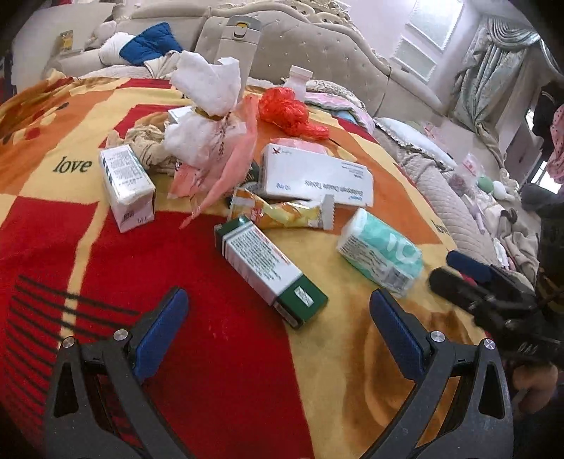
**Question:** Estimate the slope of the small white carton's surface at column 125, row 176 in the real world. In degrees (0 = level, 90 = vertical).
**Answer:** 3 deg.

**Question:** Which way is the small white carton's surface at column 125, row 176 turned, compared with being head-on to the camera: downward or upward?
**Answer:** Up.

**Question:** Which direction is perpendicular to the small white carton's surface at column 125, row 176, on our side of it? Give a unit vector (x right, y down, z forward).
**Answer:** [0.37, -0.65, -0.66]

